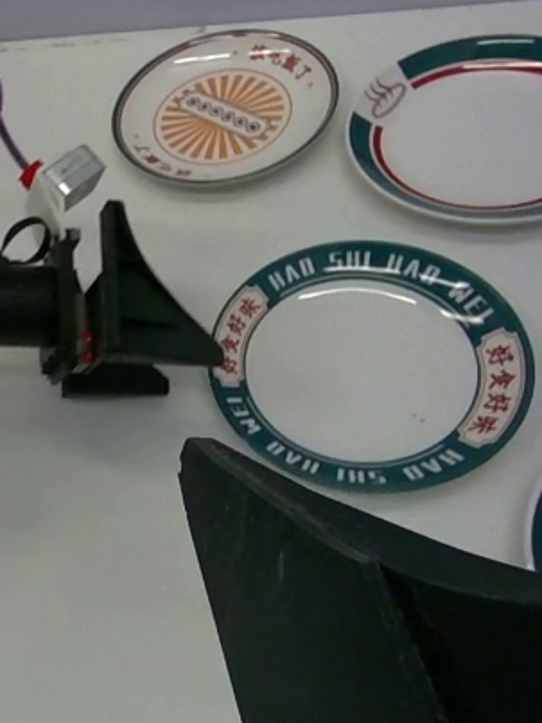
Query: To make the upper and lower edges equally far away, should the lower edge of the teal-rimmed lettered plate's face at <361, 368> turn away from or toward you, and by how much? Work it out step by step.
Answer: Normal (right, down, forward): [-0.01, -0.49, -0.87]
Result: turn it 29° away from me
